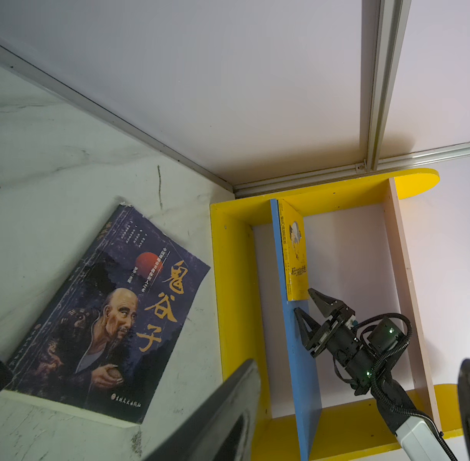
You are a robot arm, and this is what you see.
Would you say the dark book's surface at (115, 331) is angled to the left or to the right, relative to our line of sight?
Right

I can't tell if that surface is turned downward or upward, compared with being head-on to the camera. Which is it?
Up

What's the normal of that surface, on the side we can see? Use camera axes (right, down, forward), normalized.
x=0.87, y=-0.21, z=-0.44

